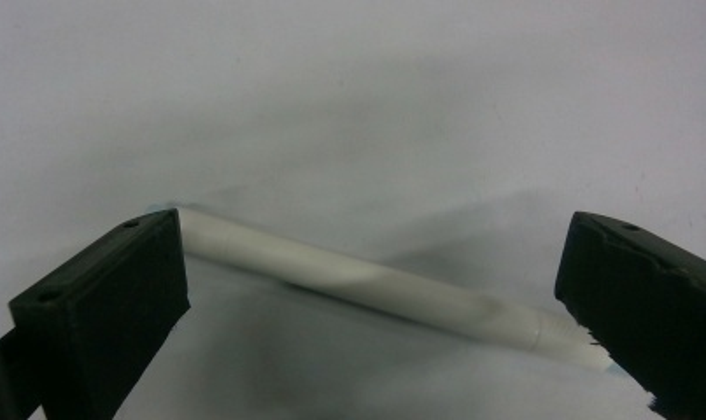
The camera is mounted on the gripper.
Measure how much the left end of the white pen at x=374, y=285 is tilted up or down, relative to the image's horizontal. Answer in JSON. {"direction": "up", "degrees": 16}
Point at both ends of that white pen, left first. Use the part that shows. x=172, y=225 and x=613, y=355
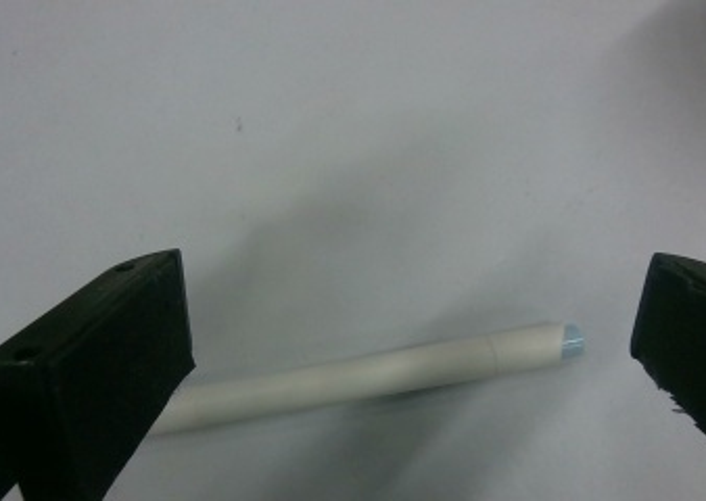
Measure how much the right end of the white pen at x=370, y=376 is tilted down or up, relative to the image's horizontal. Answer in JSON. {"direction": "up", "degrees": 10}
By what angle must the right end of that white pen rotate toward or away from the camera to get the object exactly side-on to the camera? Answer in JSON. {"turn": "away", "degrees": 3}
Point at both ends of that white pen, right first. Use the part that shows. x=583, y=338 and x=150, y=414
